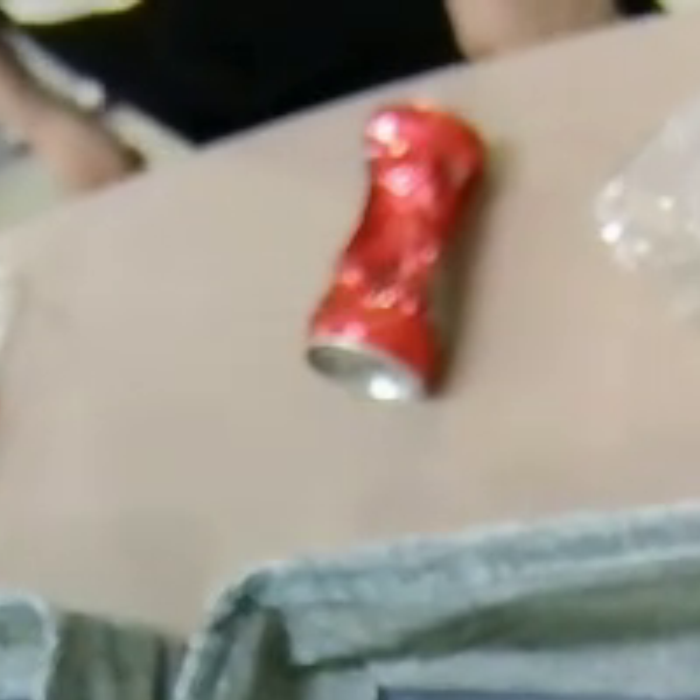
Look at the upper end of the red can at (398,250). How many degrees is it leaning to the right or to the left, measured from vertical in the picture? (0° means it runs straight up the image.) 14° right
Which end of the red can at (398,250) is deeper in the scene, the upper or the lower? upper
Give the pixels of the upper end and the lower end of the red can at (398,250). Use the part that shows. (433,107) and (360,393)
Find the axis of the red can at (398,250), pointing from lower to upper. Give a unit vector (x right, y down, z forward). [0.25, -0.91, 0.34]
